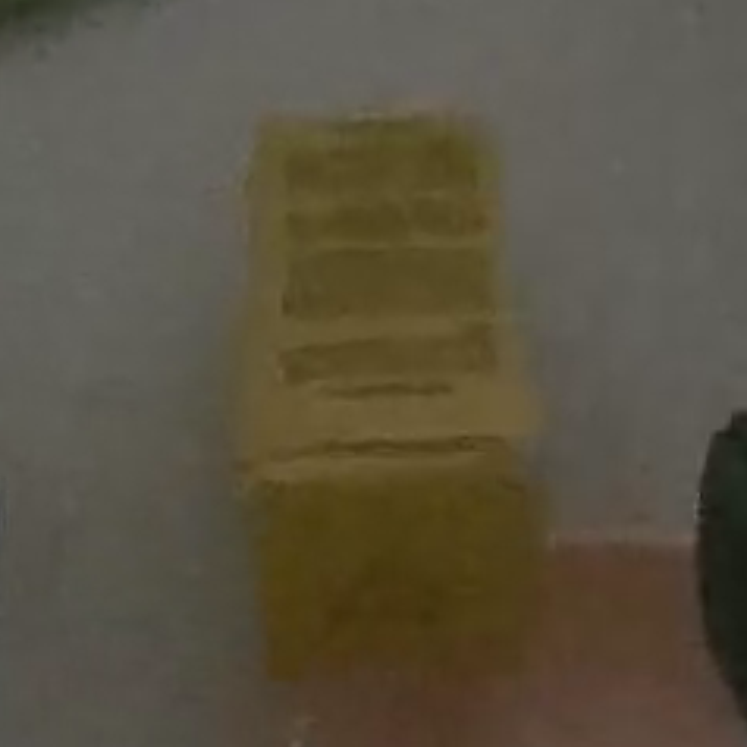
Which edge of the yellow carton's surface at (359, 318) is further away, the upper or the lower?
the upper edge
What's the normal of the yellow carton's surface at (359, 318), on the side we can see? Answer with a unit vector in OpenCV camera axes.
[-0.07, -0.77, -0.64]
